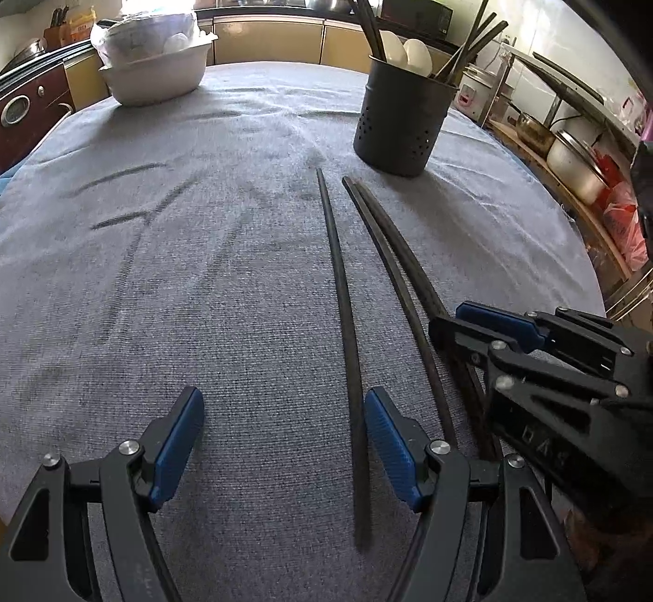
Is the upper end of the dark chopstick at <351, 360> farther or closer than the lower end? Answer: farther
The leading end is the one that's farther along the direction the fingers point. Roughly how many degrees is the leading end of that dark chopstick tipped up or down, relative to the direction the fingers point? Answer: up by 47°
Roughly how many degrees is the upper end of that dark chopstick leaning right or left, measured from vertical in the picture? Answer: left by 6°
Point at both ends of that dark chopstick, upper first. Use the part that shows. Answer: <319, 168> and <362, 552>
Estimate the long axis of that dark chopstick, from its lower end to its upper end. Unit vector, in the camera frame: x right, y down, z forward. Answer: [-0.10, -0.86, 0.51]
